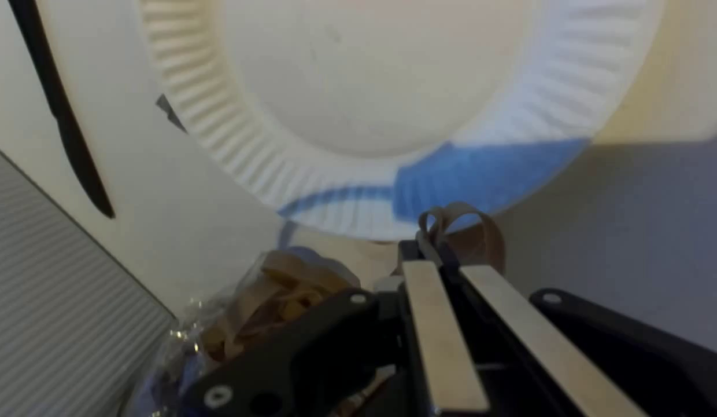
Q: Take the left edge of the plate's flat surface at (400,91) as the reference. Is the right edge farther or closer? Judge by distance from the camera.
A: Closer
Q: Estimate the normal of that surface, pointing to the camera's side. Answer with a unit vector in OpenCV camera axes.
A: x=-0.30, y=0.38, z=-0.87
